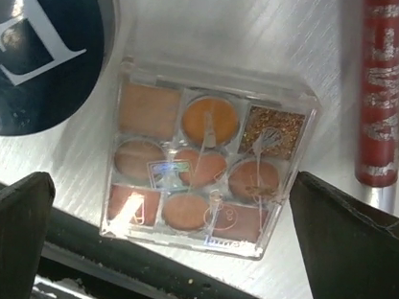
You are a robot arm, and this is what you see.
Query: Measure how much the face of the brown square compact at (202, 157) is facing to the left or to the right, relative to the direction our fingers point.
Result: 3 degrees left
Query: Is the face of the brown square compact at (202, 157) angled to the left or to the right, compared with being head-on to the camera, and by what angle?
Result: 0 degrees
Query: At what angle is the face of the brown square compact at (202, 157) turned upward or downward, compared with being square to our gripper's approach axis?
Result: 21 degrees up
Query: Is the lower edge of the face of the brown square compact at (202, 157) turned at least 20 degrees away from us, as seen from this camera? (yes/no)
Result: yes
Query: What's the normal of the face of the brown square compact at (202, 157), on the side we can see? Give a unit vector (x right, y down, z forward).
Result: x=0.00, y=0.53, z=-0.85
